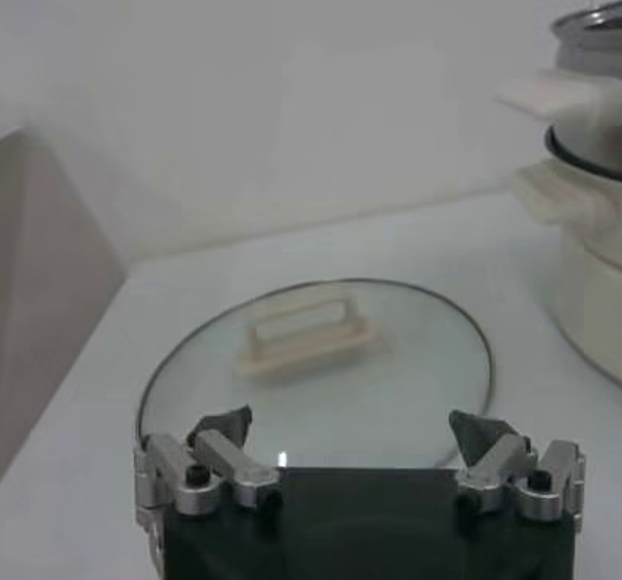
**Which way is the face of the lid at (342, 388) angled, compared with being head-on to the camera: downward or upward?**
upward

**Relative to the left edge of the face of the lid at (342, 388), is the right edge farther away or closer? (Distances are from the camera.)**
closer

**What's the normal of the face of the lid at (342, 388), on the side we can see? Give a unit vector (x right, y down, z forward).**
[-0.19, -0.84, -0.51]

